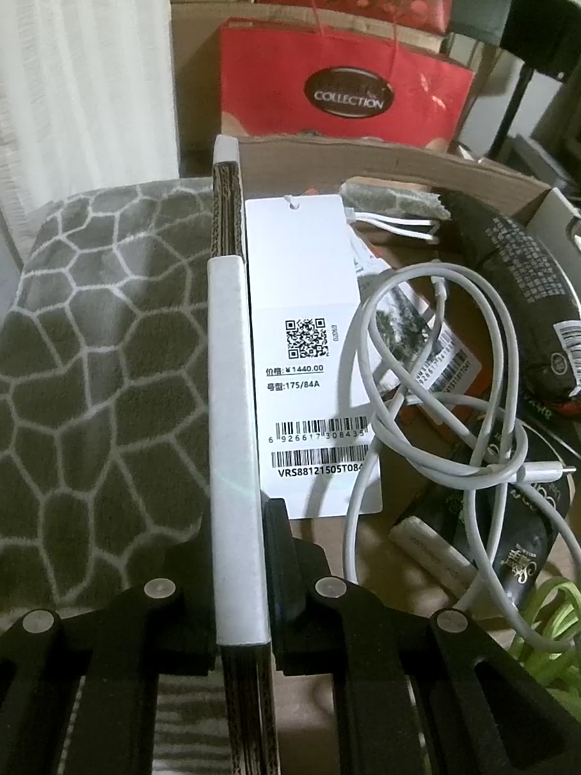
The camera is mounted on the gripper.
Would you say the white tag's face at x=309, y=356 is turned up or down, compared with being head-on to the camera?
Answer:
up
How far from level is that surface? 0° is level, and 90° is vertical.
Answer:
19°
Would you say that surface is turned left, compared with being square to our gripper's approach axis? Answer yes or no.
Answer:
yes
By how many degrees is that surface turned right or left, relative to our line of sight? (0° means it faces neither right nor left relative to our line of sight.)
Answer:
0°
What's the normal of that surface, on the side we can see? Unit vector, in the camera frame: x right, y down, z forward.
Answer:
[-0.04, -0.19, -0.98]
